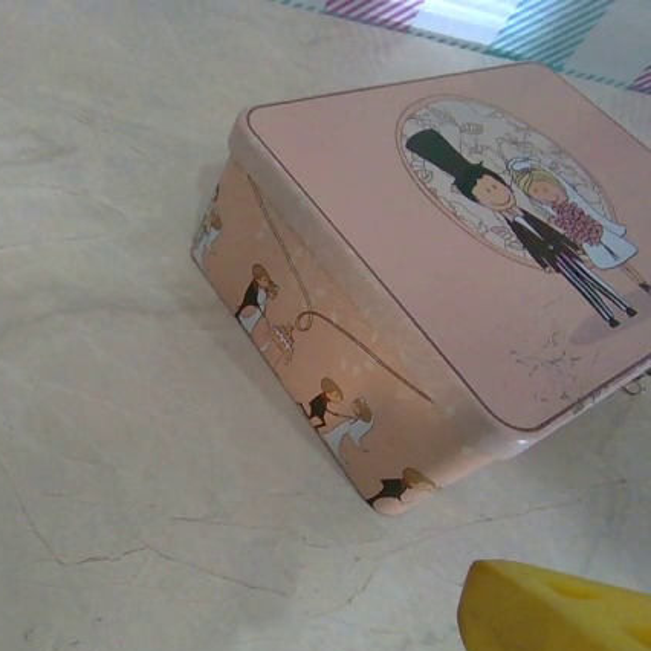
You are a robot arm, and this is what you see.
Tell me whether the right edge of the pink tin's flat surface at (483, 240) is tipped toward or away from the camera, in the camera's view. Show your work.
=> Normal (right, down, forward): x=0.44, y=-0.56, z=-0.70
Result: Away
